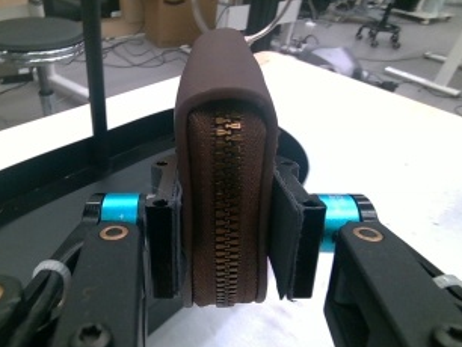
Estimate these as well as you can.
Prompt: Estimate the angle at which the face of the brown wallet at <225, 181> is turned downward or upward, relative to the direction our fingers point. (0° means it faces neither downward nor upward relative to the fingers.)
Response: Down by 3°.

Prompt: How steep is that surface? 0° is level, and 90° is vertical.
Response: 72°.

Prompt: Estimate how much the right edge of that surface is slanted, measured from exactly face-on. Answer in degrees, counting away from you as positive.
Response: 3

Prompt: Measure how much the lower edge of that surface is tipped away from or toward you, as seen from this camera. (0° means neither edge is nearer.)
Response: Away by 21°.

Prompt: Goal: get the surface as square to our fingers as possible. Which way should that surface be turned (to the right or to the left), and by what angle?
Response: Turn it right by 3°.

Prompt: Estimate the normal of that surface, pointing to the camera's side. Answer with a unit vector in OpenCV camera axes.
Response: (0.06, 0.34, -0.94)

